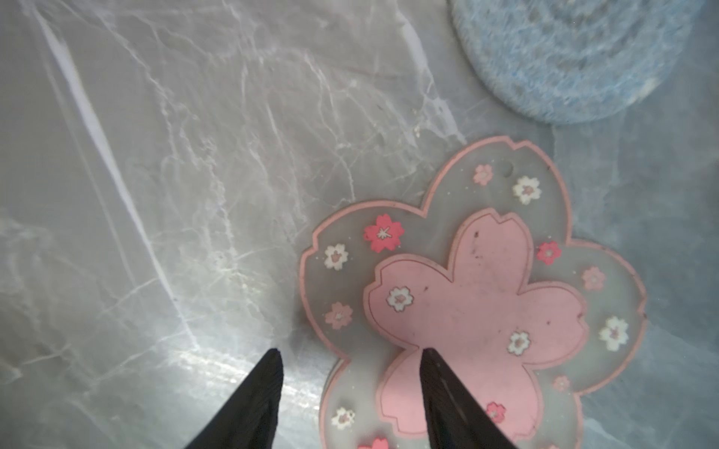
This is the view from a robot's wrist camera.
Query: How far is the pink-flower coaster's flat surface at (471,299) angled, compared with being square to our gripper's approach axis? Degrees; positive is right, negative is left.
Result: 5
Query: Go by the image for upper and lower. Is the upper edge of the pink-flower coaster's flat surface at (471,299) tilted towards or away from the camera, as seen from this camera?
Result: Towards.
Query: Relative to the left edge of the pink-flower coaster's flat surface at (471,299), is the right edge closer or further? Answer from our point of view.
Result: Further.
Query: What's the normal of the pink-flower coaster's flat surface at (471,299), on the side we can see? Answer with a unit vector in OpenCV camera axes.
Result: x=0.10, y=0.08, z=-0.99
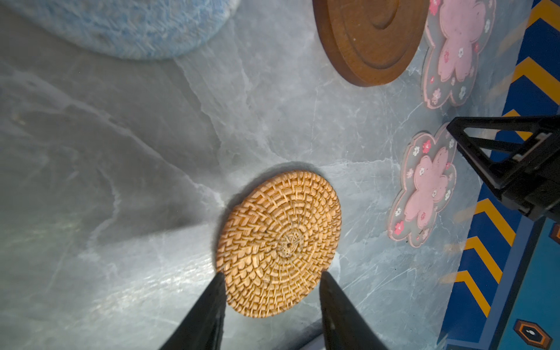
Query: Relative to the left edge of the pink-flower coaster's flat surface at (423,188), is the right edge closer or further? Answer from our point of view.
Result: Further.
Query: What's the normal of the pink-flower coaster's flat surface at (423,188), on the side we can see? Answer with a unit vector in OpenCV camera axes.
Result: x=0.51, y=0.24, z=-0.82
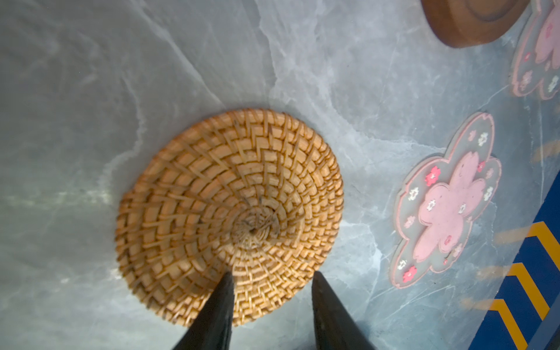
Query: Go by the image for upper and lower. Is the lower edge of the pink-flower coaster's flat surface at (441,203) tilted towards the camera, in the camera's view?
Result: No.
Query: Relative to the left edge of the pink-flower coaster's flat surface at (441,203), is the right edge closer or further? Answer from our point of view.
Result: Further.
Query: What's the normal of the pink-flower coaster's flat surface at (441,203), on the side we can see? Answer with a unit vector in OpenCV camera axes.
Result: x=0.42, y=0.32, z=-0.85
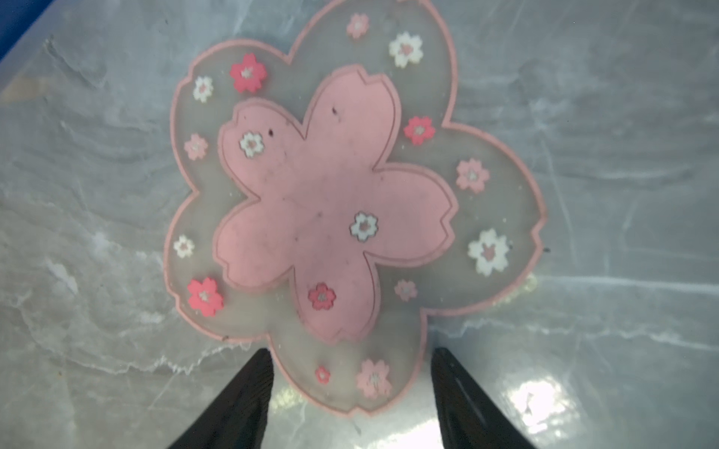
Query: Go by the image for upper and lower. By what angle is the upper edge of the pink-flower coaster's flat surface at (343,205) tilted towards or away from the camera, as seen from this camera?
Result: 0°.
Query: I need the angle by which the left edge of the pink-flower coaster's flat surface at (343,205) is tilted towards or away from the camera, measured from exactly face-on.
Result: 12° away.
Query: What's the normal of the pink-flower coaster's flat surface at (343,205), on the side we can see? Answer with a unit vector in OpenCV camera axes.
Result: x=-0.15, y=0.07, z=-0.99
